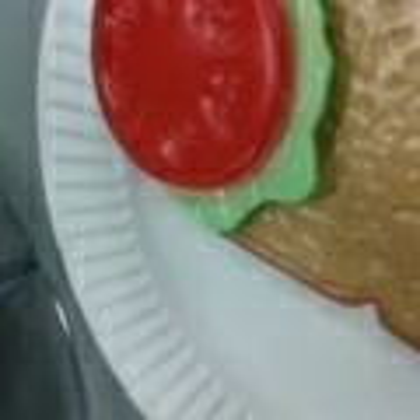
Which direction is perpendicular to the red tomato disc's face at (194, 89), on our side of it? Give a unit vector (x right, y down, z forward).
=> x=-0.65, y=0.18, z=-0.74
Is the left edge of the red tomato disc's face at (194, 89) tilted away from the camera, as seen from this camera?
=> yes
